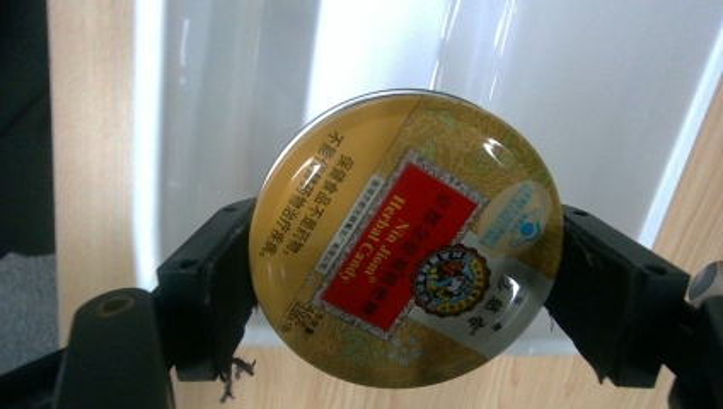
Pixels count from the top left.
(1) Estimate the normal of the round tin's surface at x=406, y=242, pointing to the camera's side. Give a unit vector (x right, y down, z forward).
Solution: x=0.04, y=0.28, z=-0.96
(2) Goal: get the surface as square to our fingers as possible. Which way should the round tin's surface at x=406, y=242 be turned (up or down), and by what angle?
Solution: Turn it 1 deg down
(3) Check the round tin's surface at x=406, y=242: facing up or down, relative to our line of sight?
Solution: Down
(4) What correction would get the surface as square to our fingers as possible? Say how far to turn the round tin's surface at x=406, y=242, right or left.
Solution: Turn it 2 deg left
